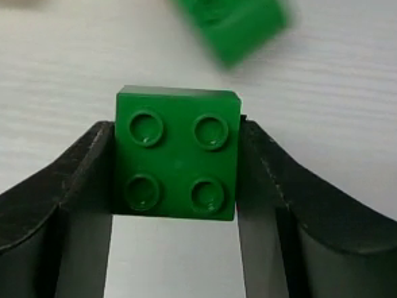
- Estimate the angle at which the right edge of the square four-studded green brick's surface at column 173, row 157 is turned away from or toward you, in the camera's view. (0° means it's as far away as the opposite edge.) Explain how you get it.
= Normal (right, down, forward): x=0.07, y=0.19, z=-0.98
Result: away by 1 degree
